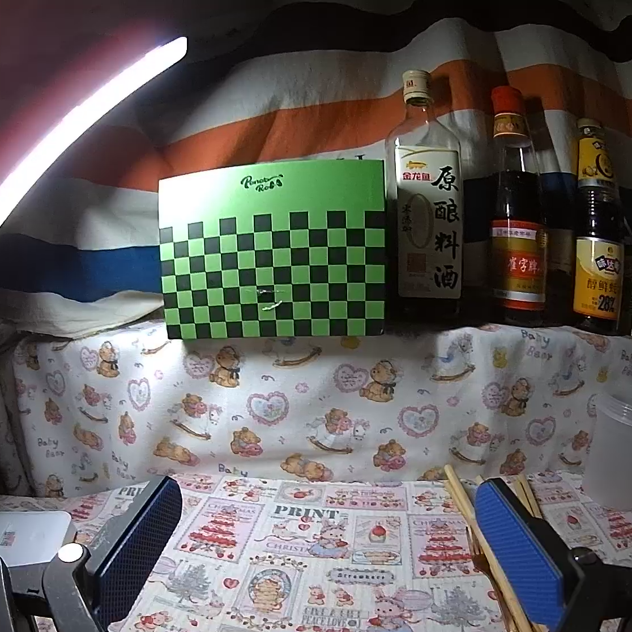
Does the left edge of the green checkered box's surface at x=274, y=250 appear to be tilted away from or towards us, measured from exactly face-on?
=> Away
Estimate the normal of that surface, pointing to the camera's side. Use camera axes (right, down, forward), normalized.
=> x=-0.08, y=0.18, z=-0.98
